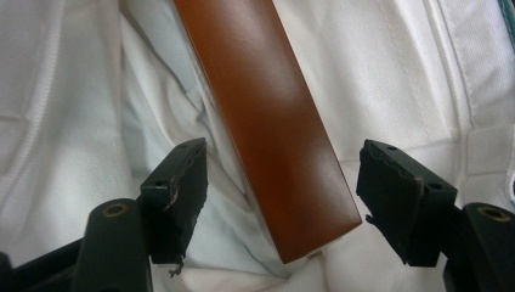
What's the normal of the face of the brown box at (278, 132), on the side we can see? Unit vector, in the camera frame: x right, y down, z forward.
x=0.13, y=-0.04, z=-0.99
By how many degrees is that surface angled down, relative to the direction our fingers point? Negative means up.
-20
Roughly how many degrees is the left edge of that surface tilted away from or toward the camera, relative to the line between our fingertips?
7° toward the camera
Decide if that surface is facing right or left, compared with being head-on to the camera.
Right
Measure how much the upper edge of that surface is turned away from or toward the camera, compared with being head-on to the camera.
5° away from the camera
